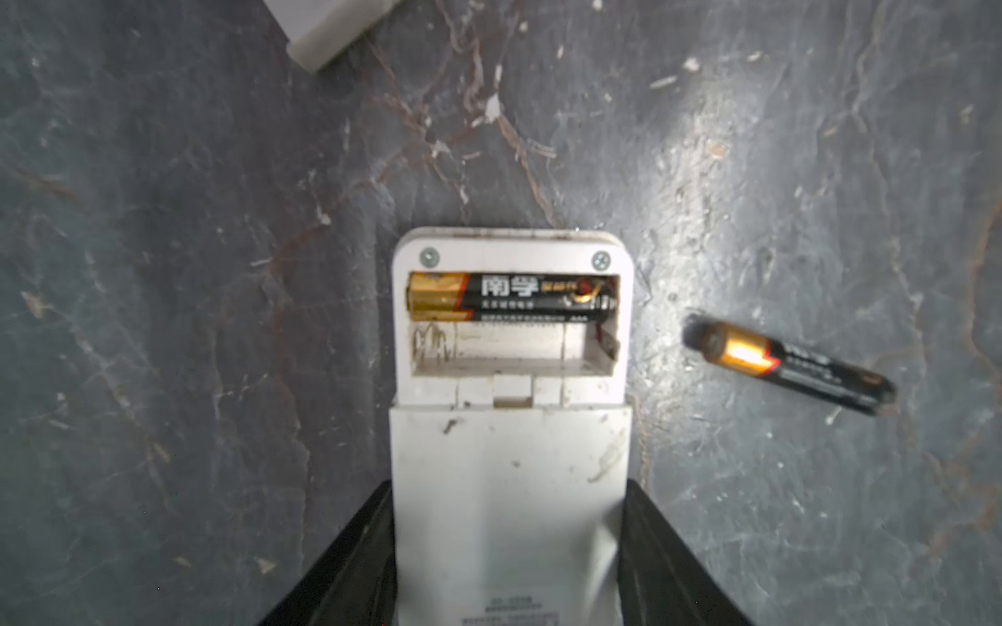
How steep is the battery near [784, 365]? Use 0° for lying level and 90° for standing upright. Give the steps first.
Ends: left [701, 337]; right [894, 401]
Axis, right to left (right, down, forward): [-0.96, -0.29, -0.06]
Up: [-0.01, 0.21, -0.98]
Result: 0°
